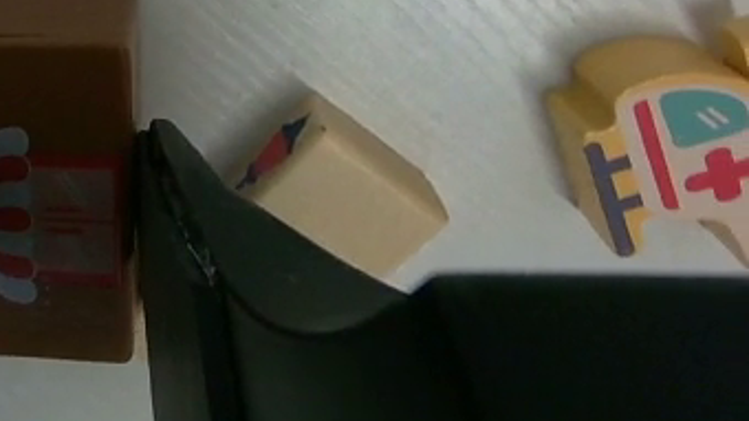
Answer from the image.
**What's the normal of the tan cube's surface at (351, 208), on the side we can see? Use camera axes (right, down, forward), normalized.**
(0.21, 0.53, -0.82)

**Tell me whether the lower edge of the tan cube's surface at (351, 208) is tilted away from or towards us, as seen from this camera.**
away from us

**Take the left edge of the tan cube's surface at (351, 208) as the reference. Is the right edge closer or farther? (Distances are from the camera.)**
farther

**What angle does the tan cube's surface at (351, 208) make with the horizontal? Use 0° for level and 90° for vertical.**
1°

